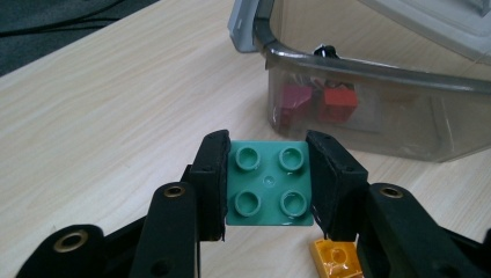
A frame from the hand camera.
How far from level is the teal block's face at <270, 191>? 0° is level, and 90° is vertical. 8°
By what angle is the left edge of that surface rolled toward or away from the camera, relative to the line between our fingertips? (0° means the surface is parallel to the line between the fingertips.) Toward by 1°
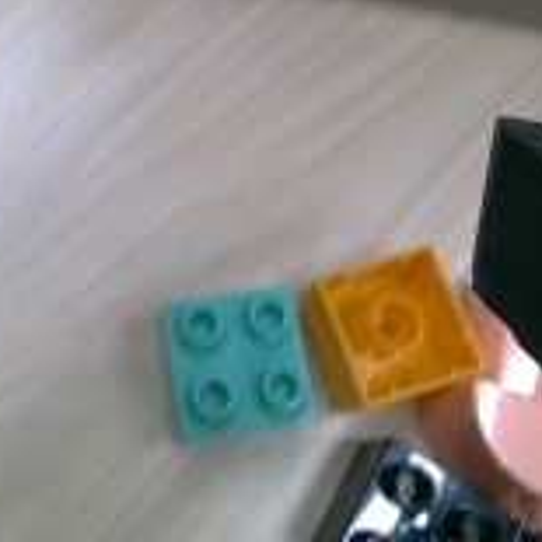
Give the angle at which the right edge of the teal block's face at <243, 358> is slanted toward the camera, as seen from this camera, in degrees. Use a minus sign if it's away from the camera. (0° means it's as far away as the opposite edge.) -9
